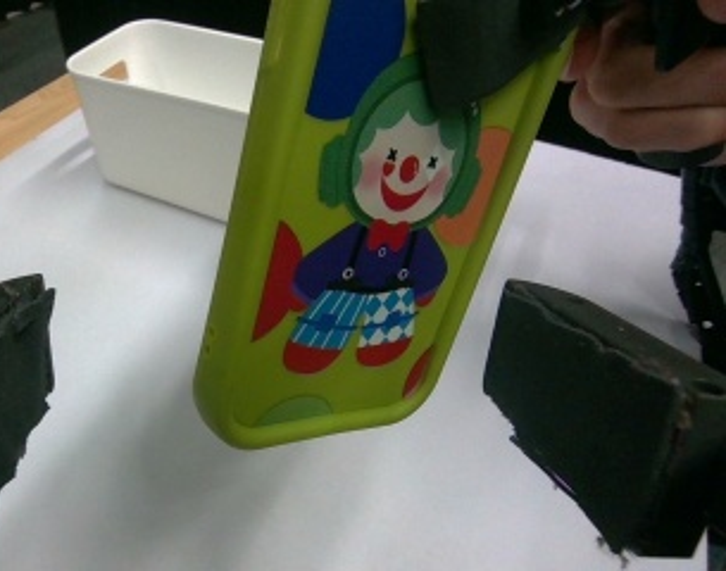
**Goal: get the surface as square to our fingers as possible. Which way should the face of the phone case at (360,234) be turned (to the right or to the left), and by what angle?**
Turn it left by 26 deg.

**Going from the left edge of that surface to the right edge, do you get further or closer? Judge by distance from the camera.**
Further.

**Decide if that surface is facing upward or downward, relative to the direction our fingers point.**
Down.

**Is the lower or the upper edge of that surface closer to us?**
Upper.

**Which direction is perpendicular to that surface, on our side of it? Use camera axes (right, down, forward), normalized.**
x=0.63, y=0.40, z=-0.67

